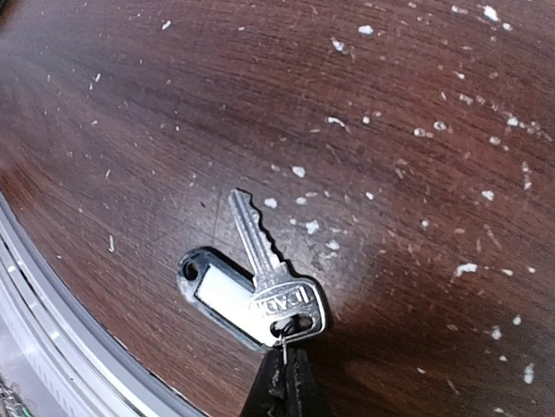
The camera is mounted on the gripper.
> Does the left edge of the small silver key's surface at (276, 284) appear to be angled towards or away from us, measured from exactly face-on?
Away.
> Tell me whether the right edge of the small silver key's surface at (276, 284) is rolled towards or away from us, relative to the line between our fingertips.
Towards.
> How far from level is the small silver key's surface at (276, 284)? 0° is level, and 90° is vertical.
3 deg.
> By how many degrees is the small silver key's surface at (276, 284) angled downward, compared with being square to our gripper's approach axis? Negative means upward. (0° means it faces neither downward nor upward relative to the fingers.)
-23
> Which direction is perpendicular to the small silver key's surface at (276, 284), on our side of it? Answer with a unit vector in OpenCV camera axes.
(-0.38, 0.04, -0.93)
